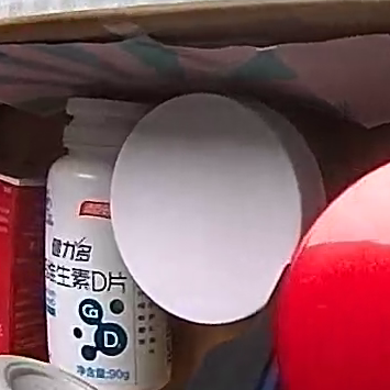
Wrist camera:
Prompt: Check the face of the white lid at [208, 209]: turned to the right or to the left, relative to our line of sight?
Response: left

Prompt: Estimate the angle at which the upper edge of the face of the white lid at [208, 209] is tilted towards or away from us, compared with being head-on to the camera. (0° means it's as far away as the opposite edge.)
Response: 4° towards

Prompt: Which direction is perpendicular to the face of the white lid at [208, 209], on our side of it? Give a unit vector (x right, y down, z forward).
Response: [-0.54, 0.04, -0.84]

